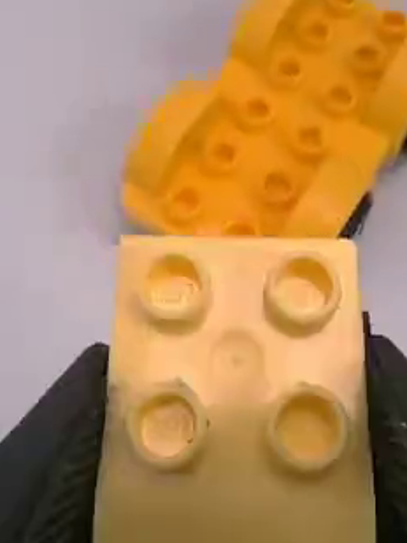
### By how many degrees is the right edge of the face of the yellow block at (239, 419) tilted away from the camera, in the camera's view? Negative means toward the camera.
0

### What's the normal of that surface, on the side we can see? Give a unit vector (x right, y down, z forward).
(-0.05, -0.23, -0.97)

